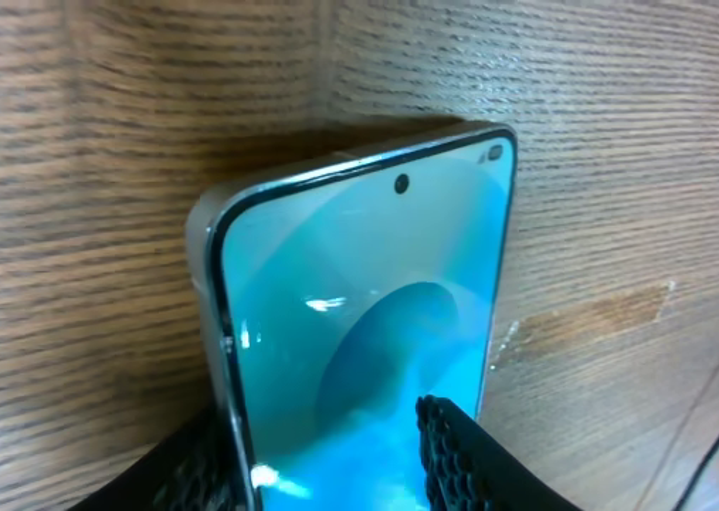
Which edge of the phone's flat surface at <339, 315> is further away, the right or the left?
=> right
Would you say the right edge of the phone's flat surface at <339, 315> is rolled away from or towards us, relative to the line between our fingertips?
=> away
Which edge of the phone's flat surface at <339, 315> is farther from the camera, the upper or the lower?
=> lower
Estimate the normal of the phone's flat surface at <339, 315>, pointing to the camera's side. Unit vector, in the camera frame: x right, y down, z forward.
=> [0.60, 0.32, -0.73]
